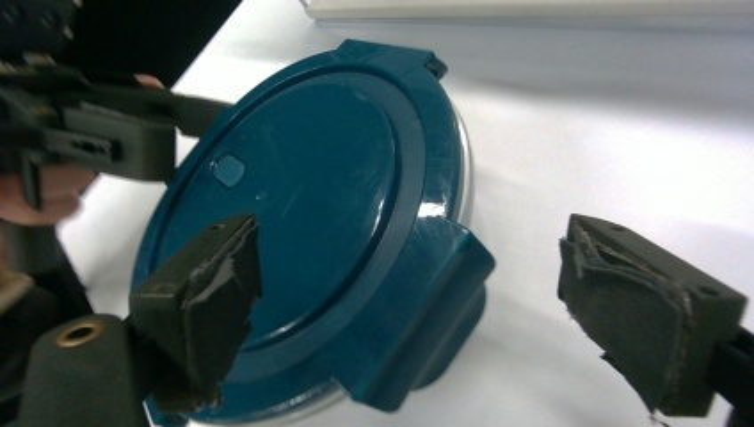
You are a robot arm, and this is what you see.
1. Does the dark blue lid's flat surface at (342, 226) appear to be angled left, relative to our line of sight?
yes
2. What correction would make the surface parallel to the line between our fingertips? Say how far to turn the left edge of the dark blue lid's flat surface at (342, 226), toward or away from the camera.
turn it toward the camera by 29 degrees
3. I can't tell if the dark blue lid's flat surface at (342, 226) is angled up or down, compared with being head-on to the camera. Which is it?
up
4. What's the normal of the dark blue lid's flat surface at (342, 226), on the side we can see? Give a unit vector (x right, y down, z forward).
x=-0.48, y=-0.42, z=-0.77
